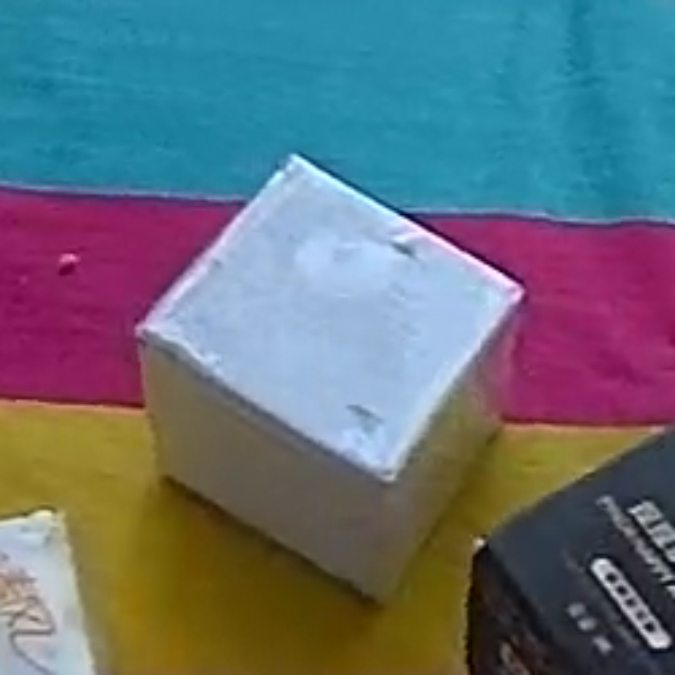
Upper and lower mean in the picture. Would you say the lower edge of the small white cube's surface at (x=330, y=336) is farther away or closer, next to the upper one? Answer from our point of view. closer
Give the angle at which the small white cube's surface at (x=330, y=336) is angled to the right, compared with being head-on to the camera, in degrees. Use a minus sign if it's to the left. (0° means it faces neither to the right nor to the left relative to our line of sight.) 0
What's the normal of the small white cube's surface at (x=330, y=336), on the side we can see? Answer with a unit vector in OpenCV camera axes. x=0.00, y=-0.59, z=-0.81
